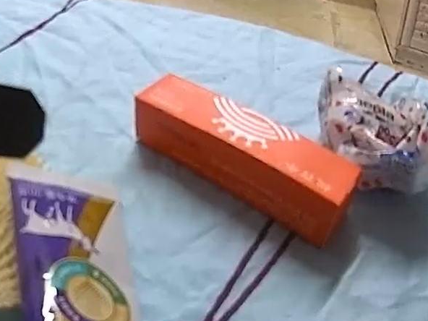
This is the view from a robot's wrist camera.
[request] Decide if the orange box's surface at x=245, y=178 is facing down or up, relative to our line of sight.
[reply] down
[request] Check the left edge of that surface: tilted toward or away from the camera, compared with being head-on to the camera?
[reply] away from the camera
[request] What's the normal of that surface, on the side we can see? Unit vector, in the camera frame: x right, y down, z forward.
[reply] [-0.56, 0.47, -0.68]
